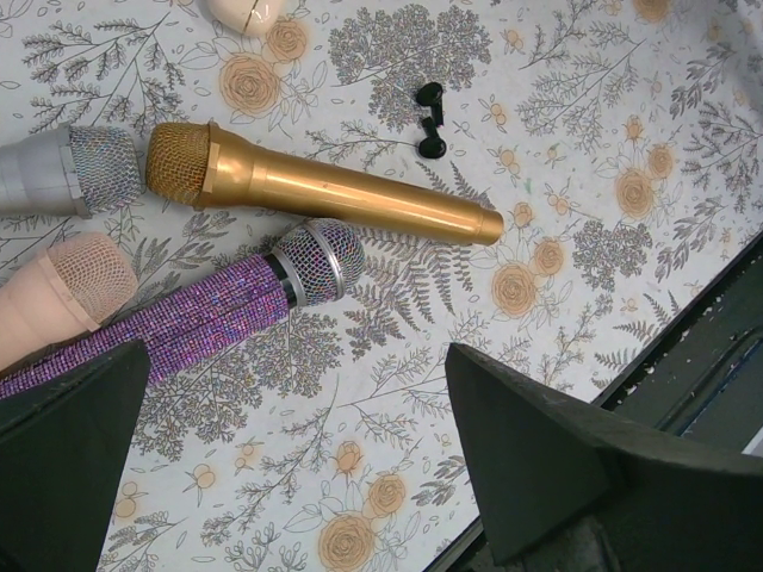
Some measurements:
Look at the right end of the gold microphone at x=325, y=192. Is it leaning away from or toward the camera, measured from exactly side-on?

away

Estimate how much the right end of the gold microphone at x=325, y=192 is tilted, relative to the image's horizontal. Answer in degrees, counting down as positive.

12

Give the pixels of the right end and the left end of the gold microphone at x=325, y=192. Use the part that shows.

x=502, y=231 and x=148, y=153

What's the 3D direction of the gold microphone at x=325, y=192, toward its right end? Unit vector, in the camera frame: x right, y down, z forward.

[0.84, 0.12, 0.53]

